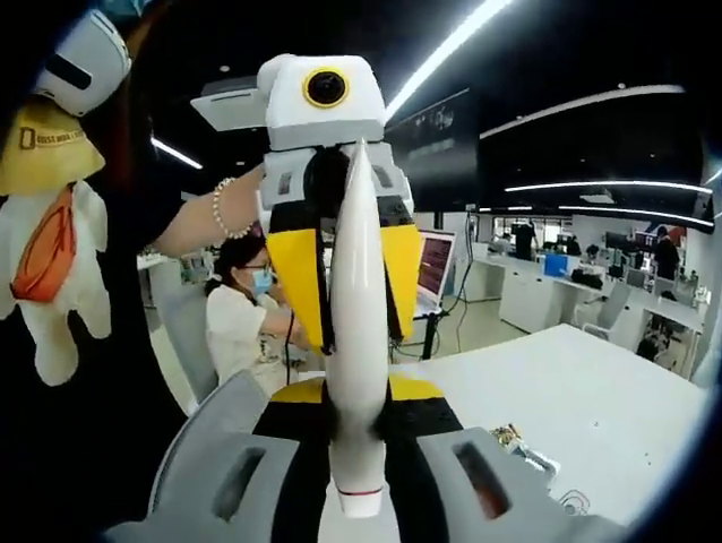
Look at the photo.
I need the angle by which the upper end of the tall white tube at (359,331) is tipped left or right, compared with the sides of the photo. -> 1° right
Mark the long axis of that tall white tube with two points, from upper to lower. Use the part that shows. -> (361,140) and (356,517)
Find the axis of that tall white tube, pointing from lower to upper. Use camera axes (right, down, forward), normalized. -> [0.01, -1.00, 0.00]
